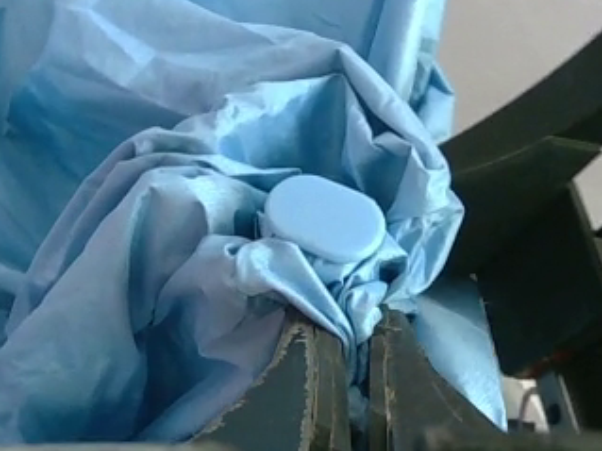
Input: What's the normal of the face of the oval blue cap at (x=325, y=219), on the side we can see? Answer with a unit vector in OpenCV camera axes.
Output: [0.14, -0.71, -0.69]
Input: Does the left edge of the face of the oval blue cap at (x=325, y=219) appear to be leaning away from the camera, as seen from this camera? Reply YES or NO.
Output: NO
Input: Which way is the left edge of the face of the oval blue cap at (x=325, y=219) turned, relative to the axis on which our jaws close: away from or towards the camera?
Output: towards
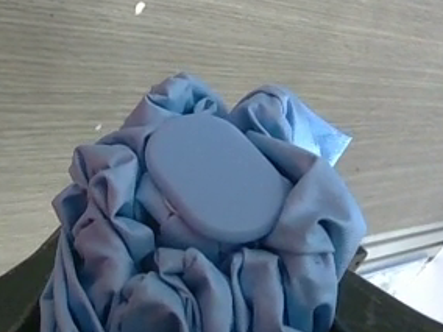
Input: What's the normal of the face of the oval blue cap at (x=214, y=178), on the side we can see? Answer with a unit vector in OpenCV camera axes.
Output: [0.21, -0.62, -0.76]
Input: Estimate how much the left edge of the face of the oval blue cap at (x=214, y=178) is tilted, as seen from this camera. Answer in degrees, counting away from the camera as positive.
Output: -14
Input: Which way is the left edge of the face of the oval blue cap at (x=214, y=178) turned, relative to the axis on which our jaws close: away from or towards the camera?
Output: towards
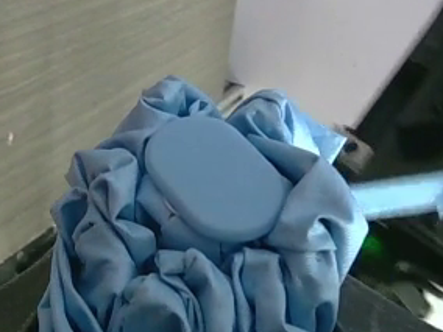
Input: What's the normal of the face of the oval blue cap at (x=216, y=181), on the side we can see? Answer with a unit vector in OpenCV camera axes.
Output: [0.08, -0.70, -0.71]
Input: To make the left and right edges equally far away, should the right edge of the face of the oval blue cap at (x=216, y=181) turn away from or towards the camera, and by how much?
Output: turn it towards the camera by 6°
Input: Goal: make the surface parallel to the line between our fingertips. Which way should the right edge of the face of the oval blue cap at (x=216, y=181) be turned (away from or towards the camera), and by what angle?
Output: turn it towards the camera by 3°
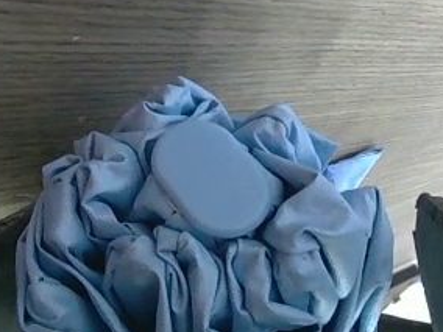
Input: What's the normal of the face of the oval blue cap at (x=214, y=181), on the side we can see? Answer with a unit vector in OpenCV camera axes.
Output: [0.13, -0.46, -0.88]
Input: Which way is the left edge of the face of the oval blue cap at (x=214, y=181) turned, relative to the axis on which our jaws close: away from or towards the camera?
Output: towards
